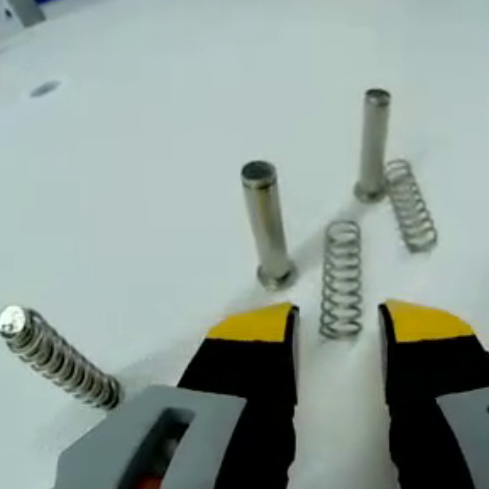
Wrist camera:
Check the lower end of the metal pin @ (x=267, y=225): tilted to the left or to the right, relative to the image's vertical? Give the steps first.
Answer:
Ends: lower (x=281, y=288); upper (x=254, y=161)
Result: to the right
